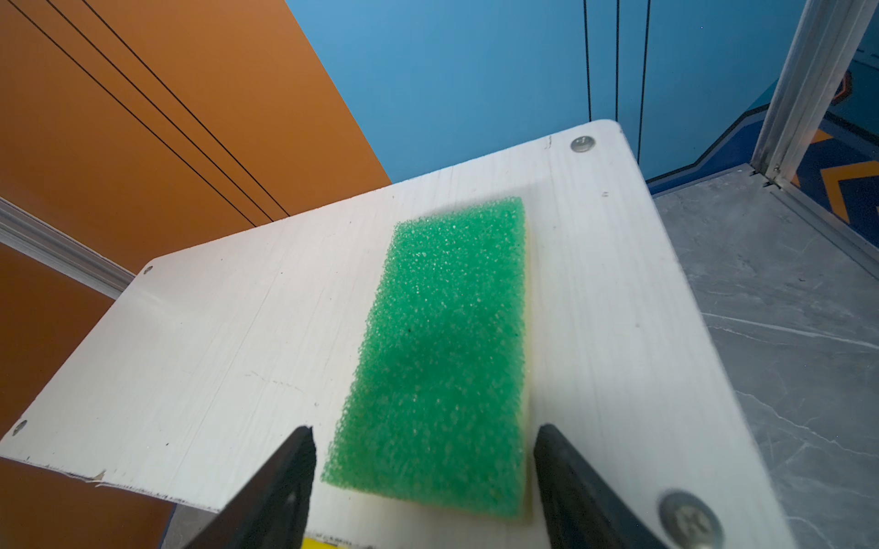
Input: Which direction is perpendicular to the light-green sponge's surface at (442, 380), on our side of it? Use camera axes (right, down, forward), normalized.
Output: x=-0.40, y=-0.57, z=-0.72
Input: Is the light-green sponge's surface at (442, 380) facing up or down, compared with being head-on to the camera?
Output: up
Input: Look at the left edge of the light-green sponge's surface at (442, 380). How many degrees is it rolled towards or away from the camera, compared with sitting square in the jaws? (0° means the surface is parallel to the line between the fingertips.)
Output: 25 deg away from the camera
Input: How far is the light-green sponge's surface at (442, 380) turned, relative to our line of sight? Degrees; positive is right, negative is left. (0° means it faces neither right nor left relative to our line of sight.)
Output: -24
